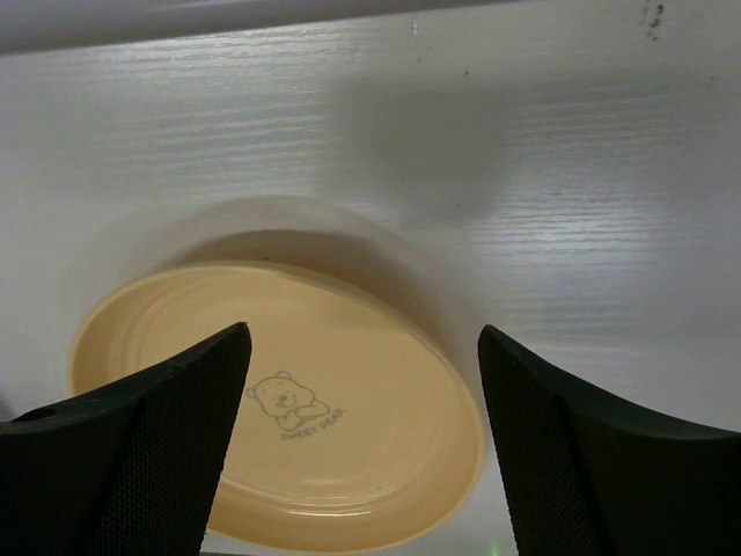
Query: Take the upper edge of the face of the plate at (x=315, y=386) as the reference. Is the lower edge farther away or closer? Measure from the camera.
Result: farther away
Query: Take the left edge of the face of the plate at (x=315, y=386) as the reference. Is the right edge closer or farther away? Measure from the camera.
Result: closer
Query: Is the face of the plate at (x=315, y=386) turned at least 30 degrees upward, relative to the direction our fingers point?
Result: no
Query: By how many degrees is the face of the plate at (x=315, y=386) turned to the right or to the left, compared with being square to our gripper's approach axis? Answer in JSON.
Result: {"direction": "left", "degrees": 6}
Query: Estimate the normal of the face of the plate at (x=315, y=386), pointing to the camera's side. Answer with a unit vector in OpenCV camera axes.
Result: [-0.13, 0.53, -0.84]
